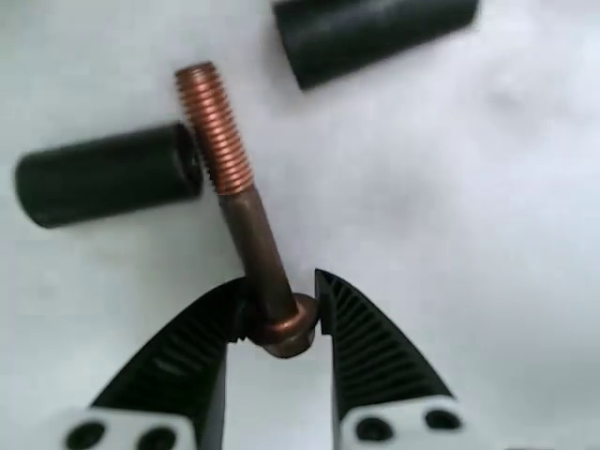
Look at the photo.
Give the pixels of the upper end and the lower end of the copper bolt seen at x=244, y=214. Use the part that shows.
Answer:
x=190, y=66 and x=295, y=355
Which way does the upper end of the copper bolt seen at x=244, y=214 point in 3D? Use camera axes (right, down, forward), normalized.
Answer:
x=-0.27, y=-0.88, z=-0.38
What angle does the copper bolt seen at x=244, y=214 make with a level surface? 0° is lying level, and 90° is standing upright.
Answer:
11°
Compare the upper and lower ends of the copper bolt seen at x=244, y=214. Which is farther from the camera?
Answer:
Lower
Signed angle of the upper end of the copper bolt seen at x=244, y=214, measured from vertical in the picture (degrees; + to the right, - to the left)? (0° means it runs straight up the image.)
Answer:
-20
